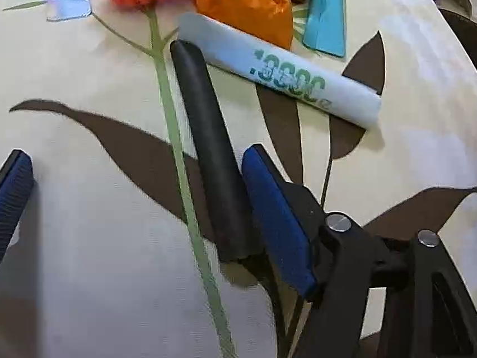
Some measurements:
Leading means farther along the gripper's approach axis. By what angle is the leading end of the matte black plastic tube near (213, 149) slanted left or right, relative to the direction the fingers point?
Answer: Left by 9°
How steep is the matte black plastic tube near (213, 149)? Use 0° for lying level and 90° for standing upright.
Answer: 0°
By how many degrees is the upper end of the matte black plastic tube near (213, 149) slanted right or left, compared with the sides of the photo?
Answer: Left by 15°
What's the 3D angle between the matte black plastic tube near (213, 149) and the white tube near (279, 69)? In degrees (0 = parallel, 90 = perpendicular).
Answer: 51°
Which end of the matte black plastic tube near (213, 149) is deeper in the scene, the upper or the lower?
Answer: Upper
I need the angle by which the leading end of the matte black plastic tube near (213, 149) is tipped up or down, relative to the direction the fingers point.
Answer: Up by 35°
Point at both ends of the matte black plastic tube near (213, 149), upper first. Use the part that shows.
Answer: (181, 38) and (241, 259)
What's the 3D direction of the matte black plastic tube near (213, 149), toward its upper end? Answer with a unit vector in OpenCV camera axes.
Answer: [-0.27, -0.92, 0.29]
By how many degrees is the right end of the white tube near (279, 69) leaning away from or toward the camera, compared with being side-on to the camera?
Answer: Away by 4°
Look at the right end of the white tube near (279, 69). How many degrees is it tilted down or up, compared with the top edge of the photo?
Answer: Down by 25°
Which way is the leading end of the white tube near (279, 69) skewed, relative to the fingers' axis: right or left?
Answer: Left
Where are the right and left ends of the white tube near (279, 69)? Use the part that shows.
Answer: (379, 117) and (176, 24)
